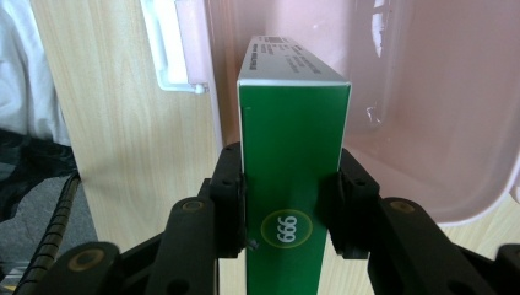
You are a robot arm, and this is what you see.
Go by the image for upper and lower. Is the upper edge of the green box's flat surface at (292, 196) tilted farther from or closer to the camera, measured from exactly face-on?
closer

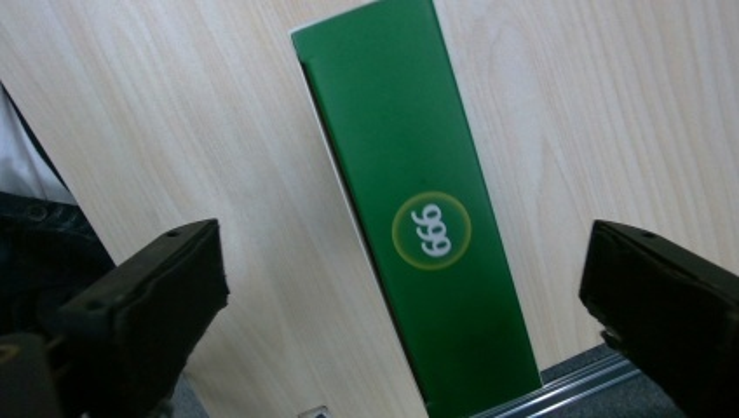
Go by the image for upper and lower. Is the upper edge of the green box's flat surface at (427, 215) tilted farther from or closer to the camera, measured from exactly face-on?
closer

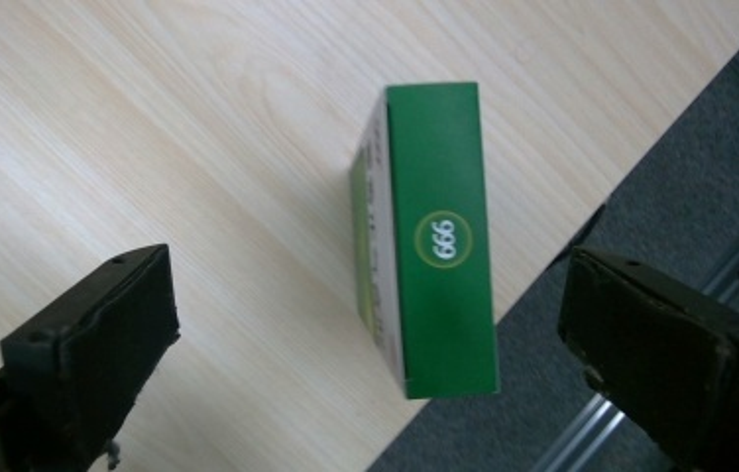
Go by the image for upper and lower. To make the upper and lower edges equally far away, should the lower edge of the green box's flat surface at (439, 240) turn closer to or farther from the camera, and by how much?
0 degrees

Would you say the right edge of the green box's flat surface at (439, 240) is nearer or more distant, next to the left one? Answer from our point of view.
more distant

